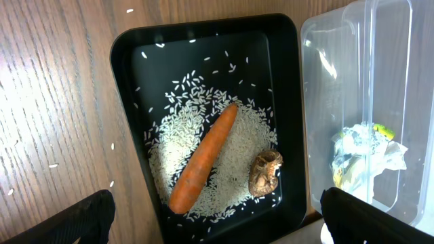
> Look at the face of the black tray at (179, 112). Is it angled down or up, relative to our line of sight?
down
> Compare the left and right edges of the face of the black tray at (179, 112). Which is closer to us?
the left edge
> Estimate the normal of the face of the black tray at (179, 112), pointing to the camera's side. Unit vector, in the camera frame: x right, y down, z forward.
[0.38, 0.20, -0.90]
